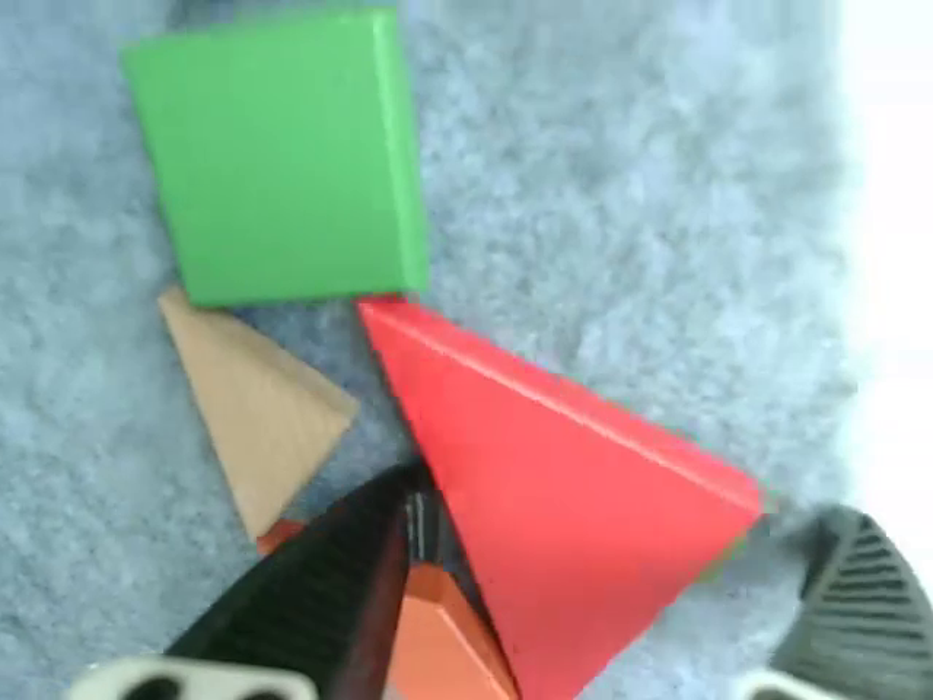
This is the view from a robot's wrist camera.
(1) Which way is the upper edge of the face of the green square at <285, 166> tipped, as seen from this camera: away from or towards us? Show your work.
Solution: Normal (right, down, forward): [-0.19, 0.42, -0.88]
Result: towards us
